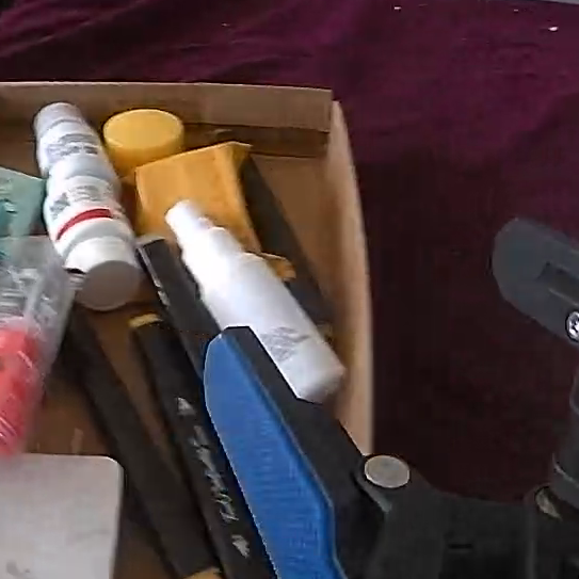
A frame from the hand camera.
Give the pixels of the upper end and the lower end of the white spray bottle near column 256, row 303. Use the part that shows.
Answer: column 170, row 207 and column 339, row 399
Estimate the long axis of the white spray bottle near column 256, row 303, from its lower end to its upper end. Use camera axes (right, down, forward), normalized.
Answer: x=-0.63, y=-0.65, z=0.43
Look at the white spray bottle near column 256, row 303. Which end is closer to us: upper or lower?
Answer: the lower end
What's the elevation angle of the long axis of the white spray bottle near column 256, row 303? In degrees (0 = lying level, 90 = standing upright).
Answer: 1 deg
